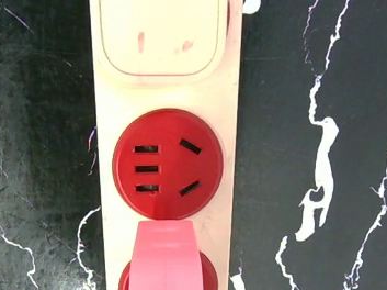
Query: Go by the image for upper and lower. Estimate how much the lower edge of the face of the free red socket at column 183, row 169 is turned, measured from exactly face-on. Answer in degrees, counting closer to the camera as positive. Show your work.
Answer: Normal (right, down, forward): (0.17, 0.16, -0.97)
Result: -12
